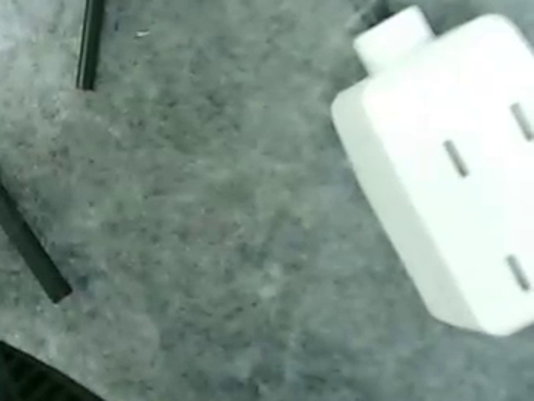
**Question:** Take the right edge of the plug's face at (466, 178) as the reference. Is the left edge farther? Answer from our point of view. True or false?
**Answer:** False

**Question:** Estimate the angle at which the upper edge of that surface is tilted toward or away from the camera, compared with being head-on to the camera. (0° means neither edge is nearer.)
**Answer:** 5 deg away from the camera

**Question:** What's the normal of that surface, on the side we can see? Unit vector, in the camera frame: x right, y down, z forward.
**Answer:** [0.07, -0.06, -1.00]

